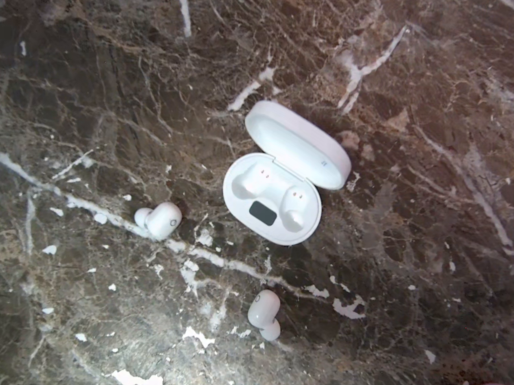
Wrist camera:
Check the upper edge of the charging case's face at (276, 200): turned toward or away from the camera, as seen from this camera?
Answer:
away from the camera
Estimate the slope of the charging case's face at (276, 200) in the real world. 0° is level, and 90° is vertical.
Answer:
1 degree
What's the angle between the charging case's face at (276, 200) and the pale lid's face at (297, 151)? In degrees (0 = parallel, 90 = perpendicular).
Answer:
89 degrees
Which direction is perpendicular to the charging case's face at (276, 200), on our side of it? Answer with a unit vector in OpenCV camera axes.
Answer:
(-0.03, -0.27, -0.96)
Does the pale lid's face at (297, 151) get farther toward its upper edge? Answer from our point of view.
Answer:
no
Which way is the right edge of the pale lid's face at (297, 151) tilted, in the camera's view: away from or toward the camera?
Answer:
toward the camera
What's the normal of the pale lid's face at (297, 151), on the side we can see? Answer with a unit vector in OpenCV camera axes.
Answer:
(-0.54, 0.81, -0.23)
